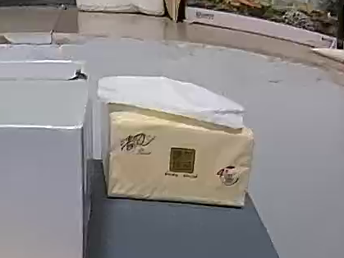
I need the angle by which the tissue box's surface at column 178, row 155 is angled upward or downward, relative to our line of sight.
22° down.
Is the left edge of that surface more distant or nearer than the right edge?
Nearer.
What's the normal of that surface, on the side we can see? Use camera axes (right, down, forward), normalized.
[0.18, 0.32, -0.93]
